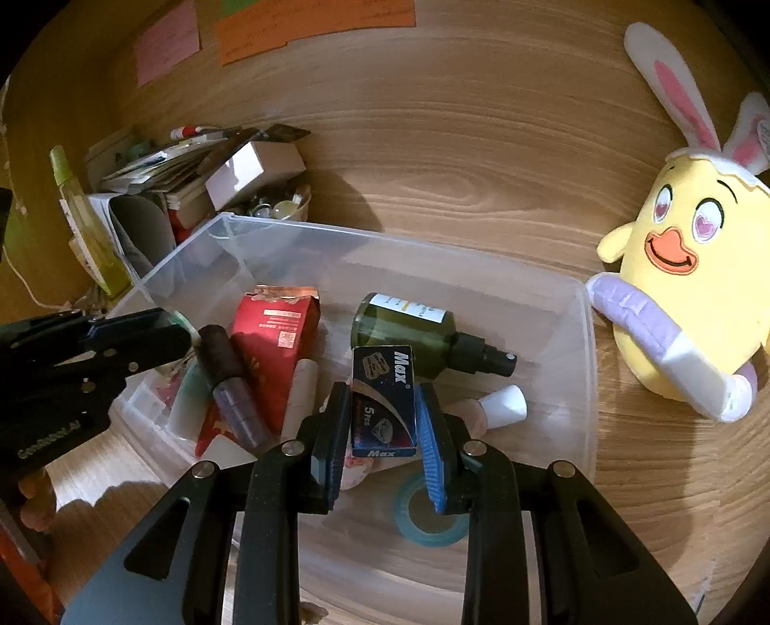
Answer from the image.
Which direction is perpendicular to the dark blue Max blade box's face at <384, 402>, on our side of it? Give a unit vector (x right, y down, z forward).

(0.05, -0.57, -0.82)

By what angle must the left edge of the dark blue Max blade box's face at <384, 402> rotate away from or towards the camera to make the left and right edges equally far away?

Turn it away from the camera by 3°.

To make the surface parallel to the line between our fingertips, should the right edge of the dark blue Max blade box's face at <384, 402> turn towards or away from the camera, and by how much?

Turn it towards the camera by 2°.

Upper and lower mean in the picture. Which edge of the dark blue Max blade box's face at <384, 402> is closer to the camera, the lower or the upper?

Lower.

